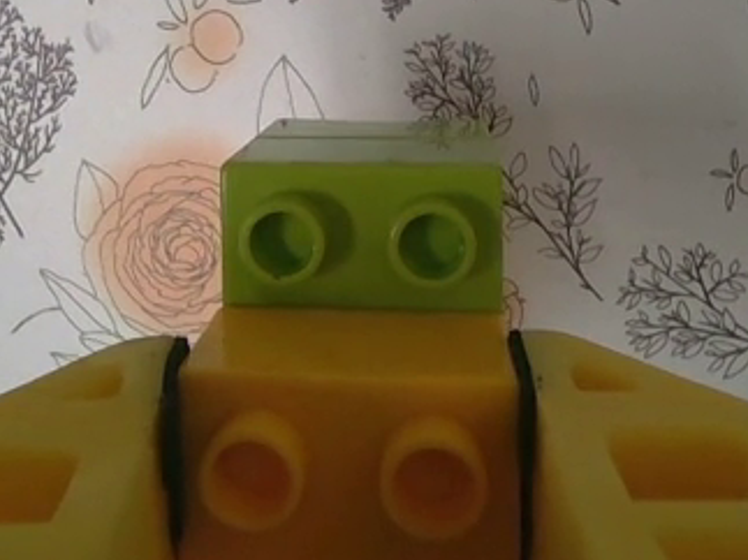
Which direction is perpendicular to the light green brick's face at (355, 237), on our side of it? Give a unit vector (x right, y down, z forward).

[-0.03, 0.23, -0.97]

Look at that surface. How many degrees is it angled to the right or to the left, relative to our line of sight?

3° left

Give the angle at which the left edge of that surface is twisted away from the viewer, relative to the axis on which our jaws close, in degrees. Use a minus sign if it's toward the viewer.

4

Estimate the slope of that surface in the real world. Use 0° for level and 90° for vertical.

5°

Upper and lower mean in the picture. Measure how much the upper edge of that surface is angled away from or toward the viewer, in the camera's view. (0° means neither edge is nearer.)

11° toward

